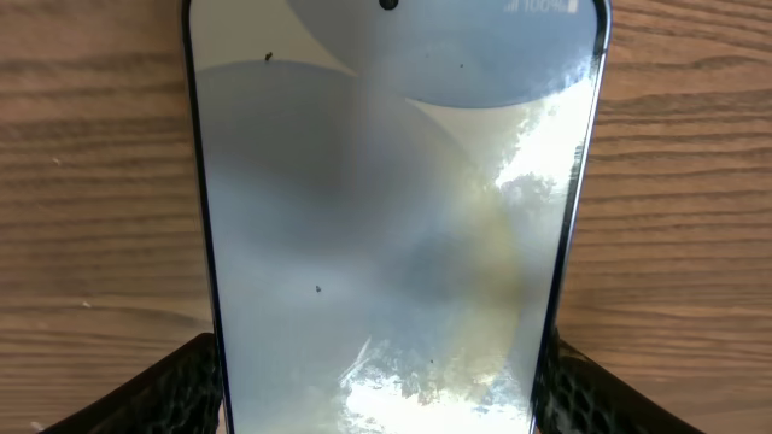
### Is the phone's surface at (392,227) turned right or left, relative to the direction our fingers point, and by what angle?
left by 1°

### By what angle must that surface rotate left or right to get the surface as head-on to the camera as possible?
0°

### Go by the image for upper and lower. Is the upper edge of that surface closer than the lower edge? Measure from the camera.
yes

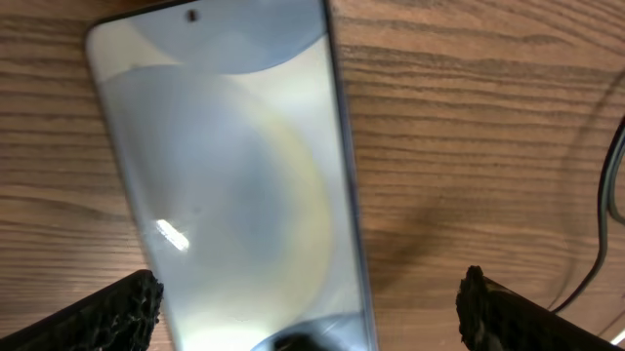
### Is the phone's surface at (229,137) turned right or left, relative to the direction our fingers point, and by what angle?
right by 15°

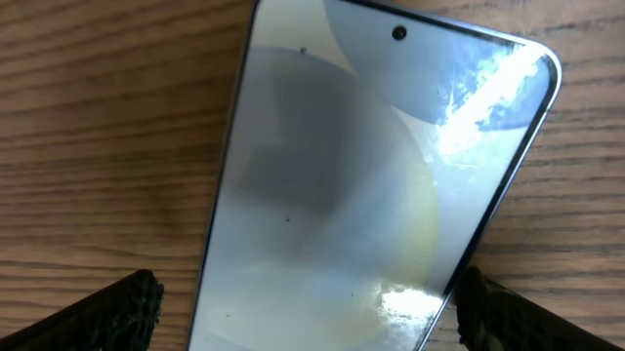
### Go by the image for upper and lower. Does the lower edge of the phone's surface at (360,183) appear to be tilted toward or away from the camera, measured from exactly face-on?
away

